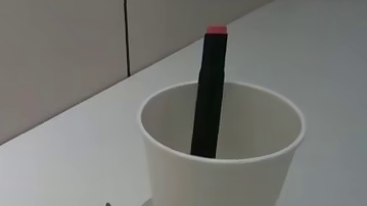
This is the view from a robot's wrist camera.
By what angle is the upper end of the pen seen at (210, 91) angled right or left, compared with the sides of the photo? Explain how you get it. Ends: upper (216, 25); lower (203, 156)
Result: 6 deg right
